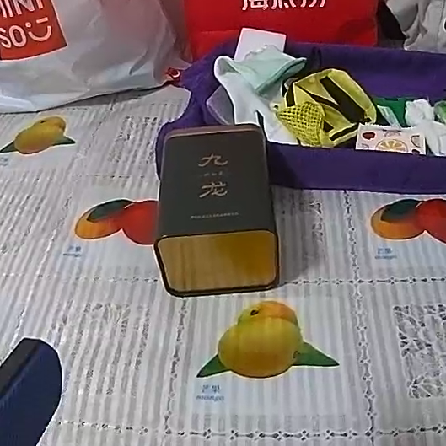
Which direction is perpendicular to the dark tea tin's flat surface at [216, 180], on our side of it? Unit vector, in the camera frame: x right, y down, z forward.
(-0.08, -0.70, -0.71)

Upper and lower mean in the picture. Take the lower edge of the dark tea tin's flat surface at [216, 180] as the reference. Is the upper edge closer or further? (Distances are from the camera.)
further

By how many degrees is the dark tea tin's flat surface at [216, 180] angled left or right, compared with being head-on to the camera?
left by 8°

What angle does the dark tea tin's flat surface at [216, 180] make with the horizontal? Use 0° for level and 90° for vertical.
1°

